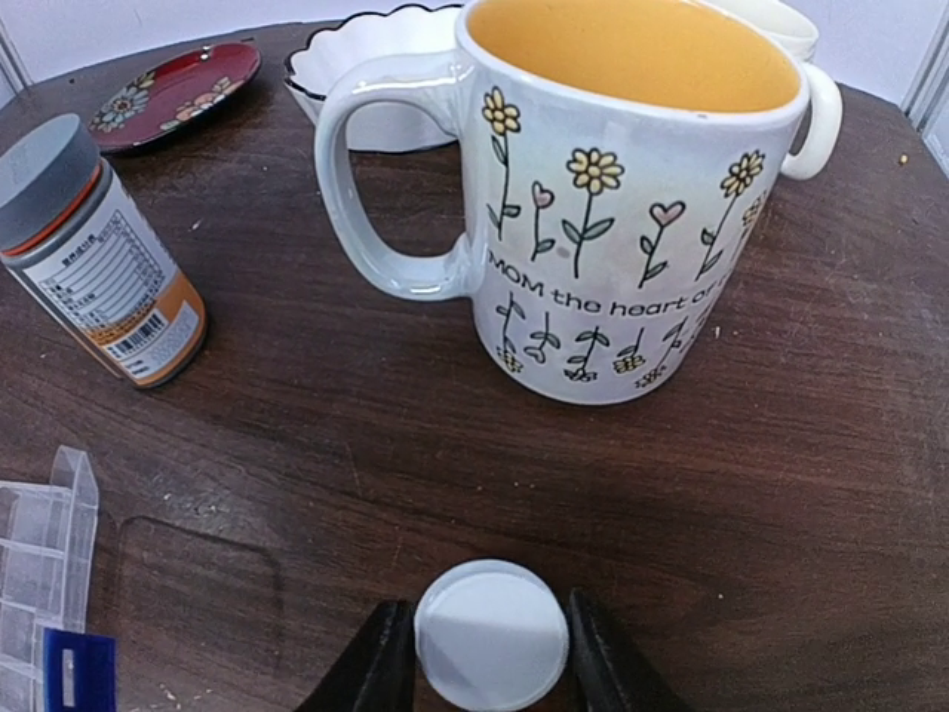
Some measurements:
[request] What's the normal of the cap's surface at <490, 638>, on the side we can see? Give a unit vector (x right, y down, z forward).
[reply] (-0.05, -0.43, -0.90)
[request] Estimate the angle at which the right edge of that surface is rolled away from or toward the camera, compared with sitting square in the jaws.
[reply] toward by 1°
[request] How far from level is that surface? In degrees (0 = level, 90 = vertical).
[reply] 6°
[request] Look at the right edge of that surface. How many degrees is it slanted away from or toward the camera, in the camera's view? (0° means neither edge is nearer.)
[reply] toward by 1°
